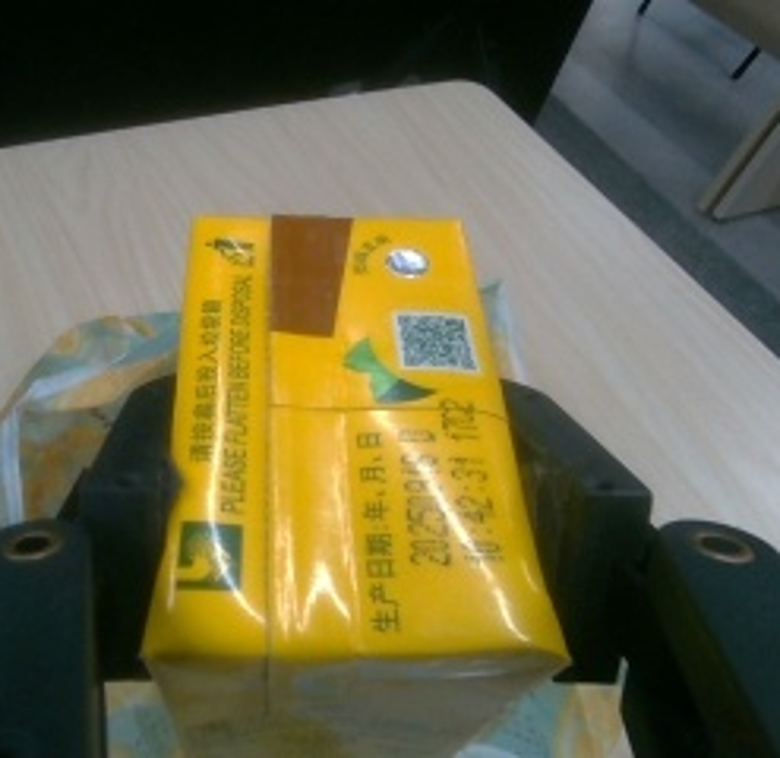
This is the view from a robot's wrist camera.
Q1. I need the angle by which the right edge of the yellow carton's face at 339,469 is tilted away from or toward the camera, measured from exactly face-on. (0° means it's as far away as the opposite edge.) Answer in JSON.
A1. {"direction": "away", "degrees": 5}

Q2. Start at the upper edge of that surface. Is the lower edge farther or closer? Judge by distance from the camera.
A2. Closer

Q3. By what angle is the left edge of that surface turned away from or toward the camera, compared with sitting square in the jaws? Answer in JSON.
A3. {"direction": "away", "degrees": 1}

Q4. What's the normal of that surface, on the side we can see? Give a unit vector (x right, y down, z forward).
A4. x=0.13, y=-0.57, z=-0.81

